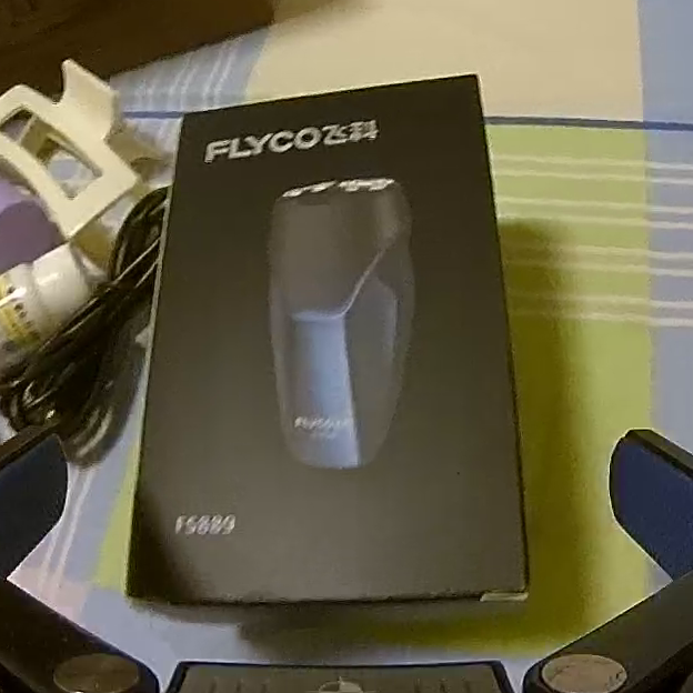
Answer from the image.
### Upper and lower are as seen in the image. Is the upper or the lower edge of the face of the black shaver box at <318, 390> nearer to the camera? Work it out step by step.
Normal (right, down, forward): x=-0.18, y=-0.42, z=-0.89
Result: lower

